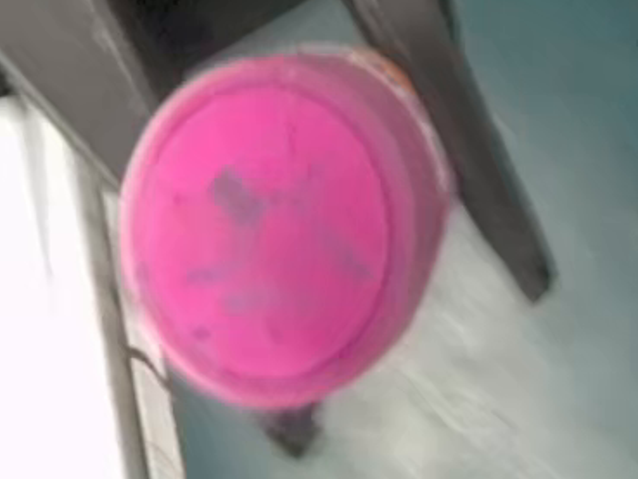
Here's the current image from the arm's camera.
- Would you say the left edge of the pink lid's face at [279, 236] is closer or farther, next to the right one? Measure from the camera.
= farther
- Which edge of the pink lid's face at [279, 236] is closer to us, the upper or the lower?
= the upper edge
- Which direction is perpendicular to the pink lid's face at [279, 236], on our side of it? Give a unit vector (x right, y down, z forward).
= x=-0.14, y=0.19, z=-0.97
